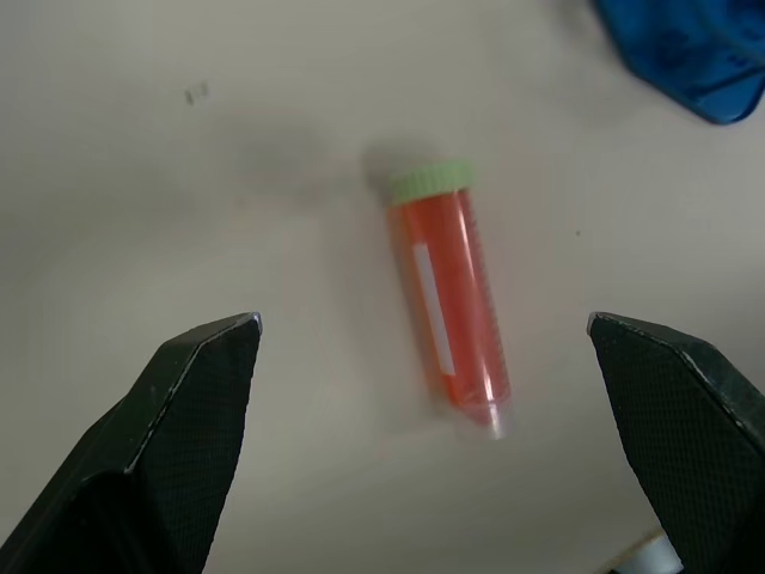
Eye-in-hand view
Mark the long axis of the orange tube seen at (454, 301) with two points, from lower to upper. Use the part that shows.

(486, 439) and (423, 168)

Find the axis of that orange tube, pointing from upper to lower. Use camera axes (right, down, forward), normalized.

(0.23, 0.97, 0.06)

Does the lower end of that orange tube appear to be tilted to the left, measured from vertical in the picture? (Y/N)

N

